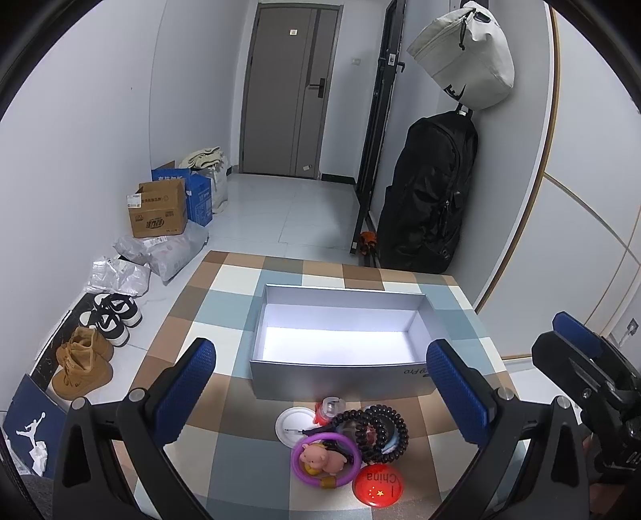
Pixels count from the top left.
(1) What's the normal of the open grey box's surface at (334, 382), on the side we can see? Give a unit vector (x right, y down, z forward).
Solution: (0.05, 0.51, -0.86)
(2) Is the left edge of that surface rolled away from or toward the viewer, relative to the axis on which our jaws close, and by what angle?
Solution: Toward the viewer by 2 degrees.
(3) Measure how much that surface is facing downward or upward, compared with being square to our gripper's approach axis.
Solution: Downward by 18 degrees.
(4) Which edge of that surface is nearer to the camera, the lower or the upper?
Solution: The upper edge.
